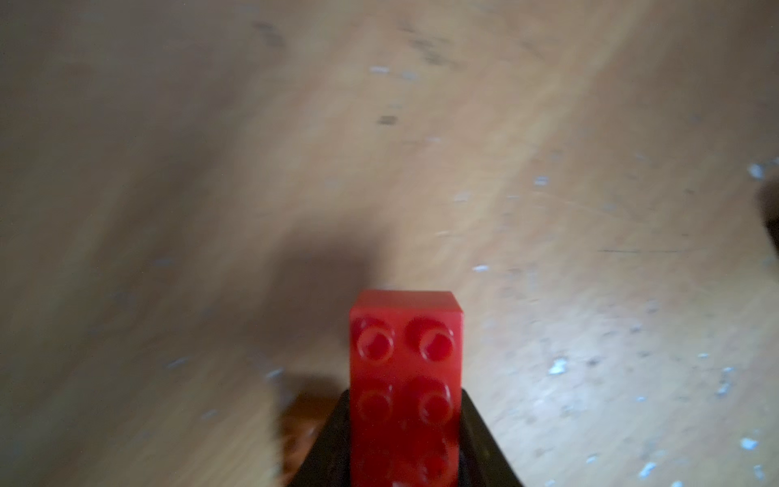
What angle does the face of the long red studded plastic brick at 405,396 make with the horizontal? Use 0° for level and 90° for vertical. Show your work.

Normal (right, down, forward): (-0.10, -0.01, -1.00)
Up: (-0.09, 0.04, -1.00)
Result: 3 degrees

